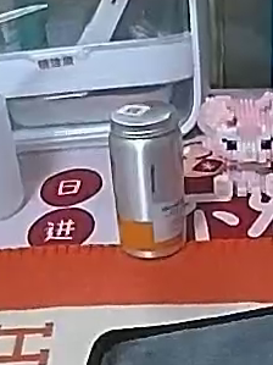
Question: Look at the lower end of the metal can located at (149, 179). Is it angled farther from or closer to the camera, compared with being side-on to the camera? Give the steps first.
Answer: Ends: lower (152, 258); upper (146, 101)
Axis, upper to lower (right, down, forward): [0.05, 0.92, 0.39]
Result: Farther from the camera.

